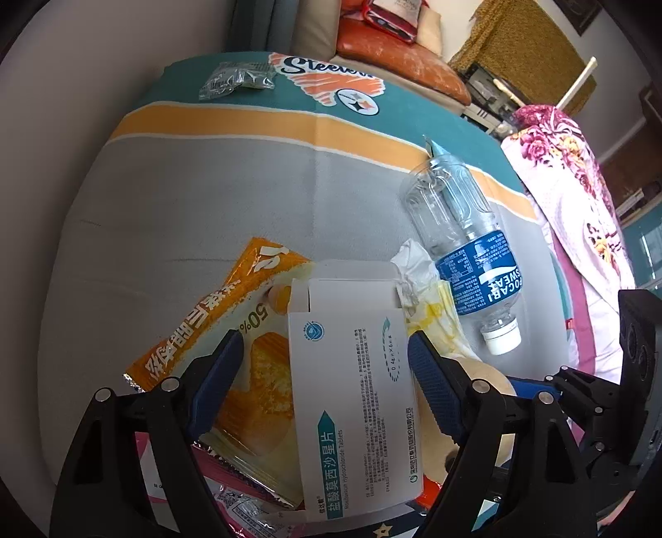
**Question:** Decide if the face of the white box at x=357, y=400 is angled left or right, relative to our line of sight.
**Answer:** Right.

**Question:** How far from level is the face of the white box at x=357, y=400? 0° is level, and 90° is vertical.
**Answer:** 6 degrees.

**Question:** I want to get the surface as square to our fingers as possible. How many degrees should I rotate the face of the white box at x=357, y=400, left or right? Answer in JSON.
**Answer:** {"turn": "left", "degrees": 14}

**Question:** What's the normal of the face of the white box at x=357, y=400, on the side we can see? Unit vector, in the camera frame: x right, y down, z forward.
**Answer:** (0.22, -0.41, -0.89)

